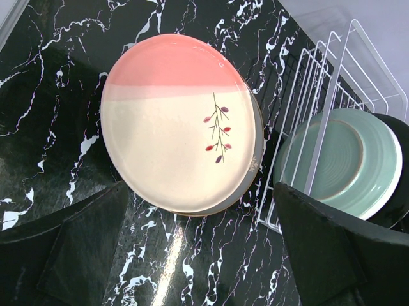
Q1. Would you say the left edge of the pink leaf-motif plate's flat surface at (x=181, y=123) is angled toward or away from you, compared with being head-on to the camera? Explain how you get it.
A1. Normal (right, down, forward): x=0.59, y=-0.03, z=-0.81
Result: Toward

